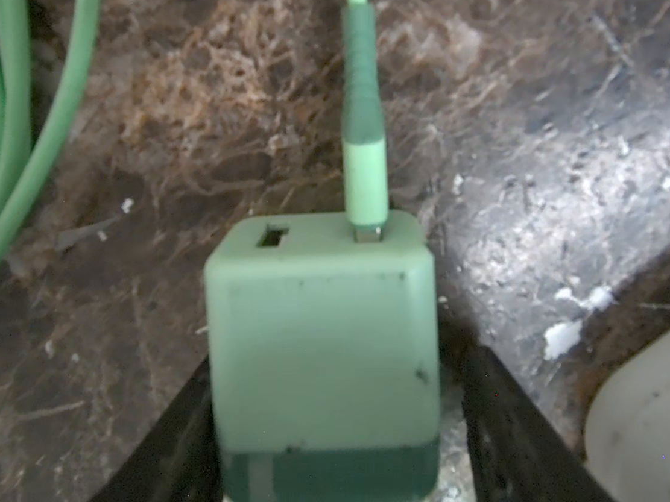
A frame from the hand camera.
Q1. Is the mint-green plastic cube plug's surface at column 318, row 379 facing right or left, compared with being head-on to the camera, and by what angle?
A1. 7 deg left

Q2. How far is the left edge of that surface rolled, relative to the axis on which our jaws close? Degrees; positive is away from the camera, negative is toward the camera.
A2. 3

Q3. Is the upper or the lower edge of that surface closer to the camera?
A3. upper

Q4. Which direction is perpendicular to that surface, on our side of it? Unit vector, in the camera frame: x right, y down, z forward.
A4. x=-0.07, y=0.33, z=-0.94

